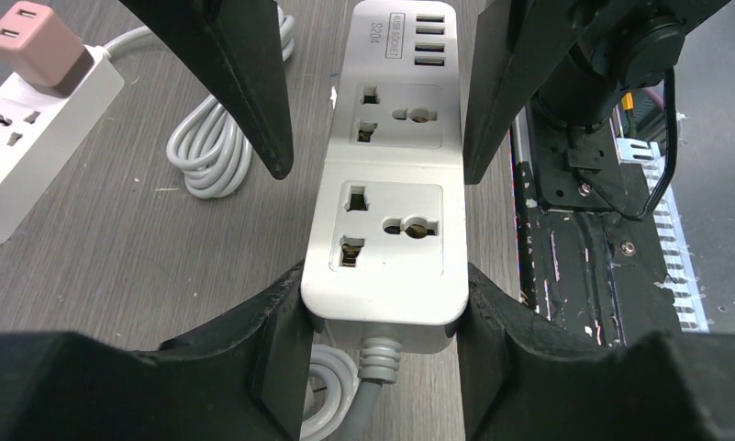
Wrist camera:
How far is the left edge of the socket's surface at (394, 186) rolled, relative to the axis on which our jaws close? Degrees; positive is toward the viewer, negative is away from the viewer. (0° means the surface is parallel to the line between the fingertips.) 1
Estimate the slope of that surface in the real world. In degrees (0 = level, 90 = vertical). 10°.
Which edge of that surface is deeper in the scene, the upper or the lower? The upper edge.
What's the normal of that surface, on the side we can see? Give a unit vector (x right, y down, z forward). [-0.04, -0.53, -0.85]
